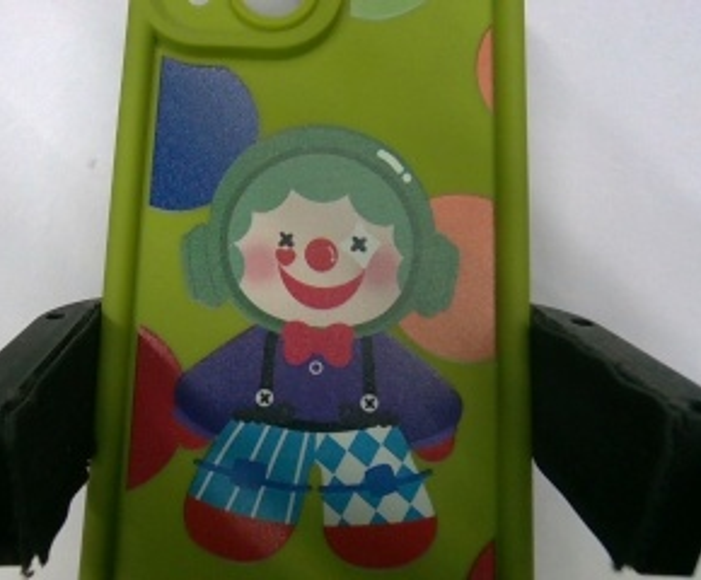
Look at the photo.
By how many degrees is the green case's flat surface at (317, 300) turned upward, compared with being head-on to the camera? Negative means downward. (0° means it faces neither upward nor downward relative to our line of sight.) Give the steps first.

Normal (right, down, forward): x=0.16, y=-0.15, z=-0.98
Result: 8

